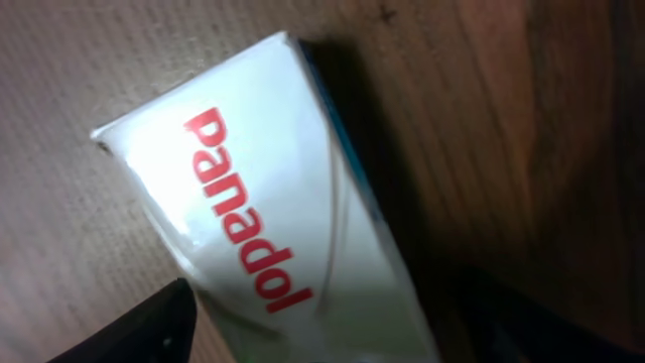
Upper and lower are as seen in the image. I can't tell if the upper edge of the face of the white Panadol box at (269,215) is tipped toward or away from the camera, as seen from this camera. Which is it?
Toward the camera
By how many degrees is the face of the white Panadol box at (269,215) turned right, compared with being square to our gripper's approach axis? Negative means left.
-4
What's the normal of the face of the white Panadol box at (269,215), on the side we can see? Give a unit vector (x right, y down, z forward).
[-0.06, 0.24, -0.97]
